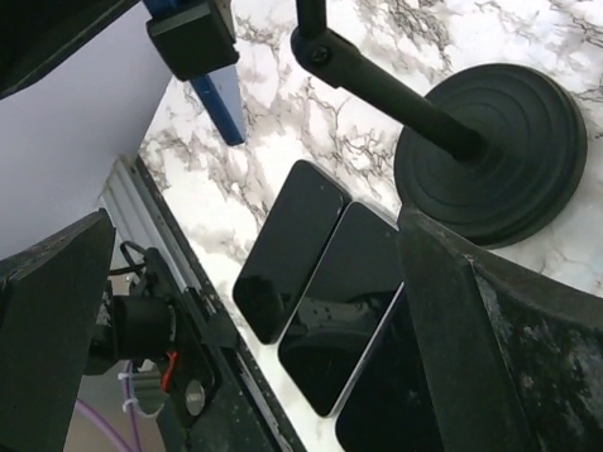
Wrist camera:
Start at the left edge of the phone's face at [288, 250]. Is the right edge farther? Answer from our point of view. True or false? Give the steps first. Normal (right, down, forward): [-0.72, -0.10, -0.69]
Result: false
